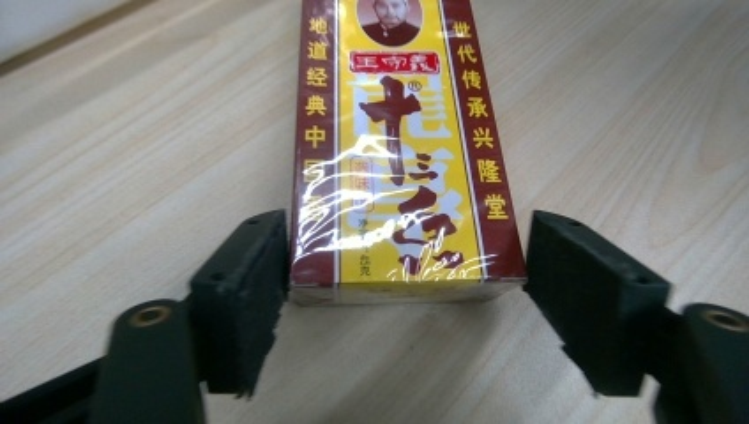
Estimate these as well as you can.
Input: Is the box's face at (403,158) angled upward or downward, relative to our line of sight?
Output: up
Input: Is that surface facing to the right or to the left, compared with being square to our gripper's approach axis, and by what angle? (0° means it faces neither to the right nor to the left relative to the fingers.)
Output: right by 5°
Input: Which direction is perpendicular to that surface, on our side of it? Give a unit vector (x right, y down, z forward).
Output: x=0.06, y=-0.40, z=-0.92
